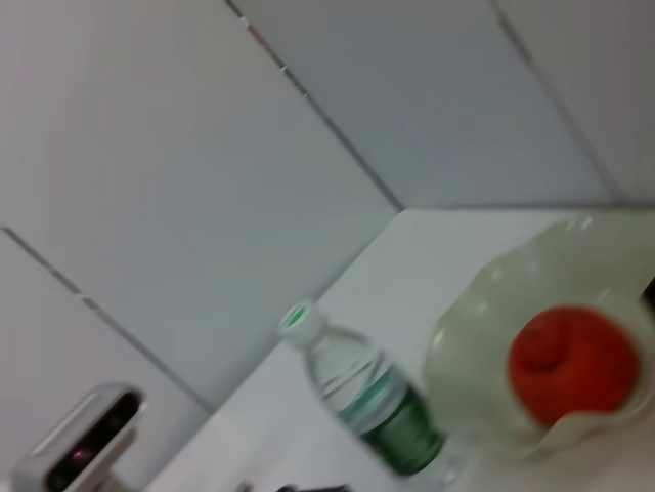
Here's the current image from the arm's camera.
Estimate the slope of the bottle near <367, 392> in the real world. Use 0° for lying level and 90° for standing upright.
80°
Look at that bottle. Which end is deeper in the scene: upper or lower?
Lower
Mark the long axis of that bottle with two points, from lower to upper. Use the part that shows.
<450, 483> and <290, 309>
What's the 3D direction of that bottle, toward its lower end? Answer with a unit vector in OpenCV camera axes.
(0.66, 0.74, 0.15)
